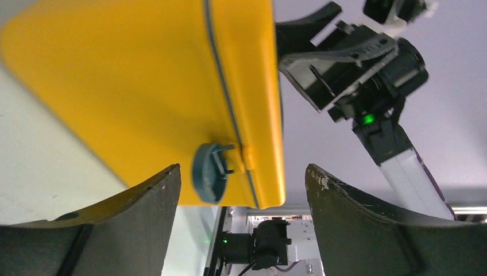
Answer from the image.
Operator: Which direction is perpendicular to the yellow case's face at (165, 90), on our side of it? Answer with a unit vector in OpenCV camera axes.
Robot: (-0.04, 0.75, -0.66)
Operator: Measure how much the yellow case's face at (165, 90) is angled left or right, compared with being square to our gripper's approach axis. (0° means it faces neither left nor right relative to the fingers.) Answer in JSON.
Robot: {"direction": "left", "degrees": 2}
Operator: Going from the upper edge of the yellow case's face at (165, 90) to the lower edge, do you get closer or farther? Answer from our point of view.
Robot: Farther.
